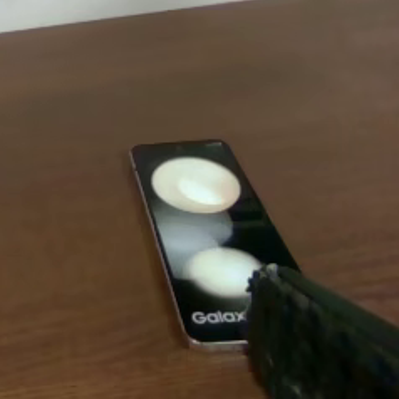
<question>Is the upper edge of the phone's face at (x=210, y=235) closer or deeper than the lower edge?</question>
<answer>deeper</answer>
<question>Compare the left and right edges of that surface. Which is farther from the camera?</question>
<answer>the right edge</answer>
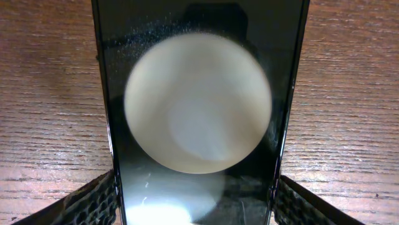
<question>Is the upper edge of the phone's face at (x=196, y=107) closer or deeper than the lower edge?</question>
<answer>closer</answer>
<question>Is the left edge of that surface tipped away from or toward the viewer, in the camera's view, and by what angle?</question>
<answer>1° away from the viewer</answer>
